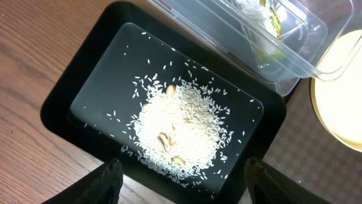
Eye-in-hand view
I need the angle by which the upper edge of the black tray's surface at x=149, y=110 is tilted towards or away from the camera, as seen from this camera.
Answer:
0°
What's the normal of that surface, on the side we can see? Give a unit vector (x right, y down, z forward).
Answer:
x=0.06, y=-0.04, z=-1.00
